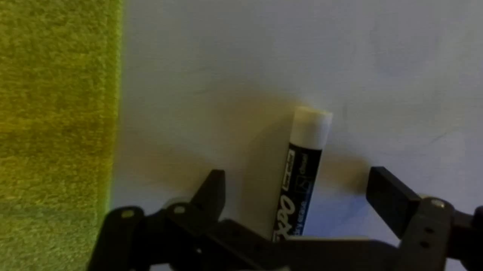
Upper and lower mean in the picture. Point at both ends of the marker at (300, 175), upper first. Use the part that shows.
(314, 108) and (285, 245)
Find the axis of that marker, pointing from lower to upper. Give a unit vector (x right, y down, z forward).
x=0.15, y=-0.96, z=-0.22
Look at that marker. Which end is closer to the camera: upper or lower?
Upper.
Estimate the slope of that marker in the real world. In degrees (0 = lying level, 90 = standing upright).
1°.
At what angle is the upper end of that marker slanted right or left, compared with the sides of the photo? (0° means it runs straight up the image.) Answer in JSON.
{"direction": "right", "degrees": 12}
